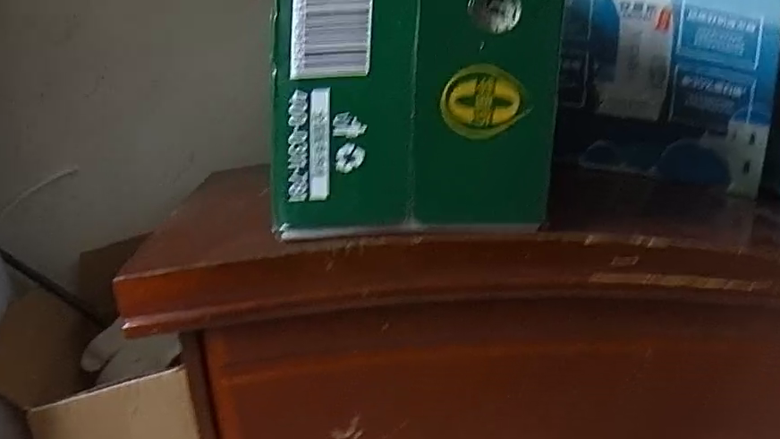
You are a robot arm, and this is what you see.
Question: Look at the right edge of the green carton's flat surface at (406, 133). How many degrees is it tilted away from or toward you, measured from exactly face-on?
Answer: away from me by 3 degrees

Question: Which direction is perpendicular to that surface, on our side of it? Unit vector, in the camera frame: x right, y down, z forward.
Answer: x=0.04, y=0.19, z=-0.98

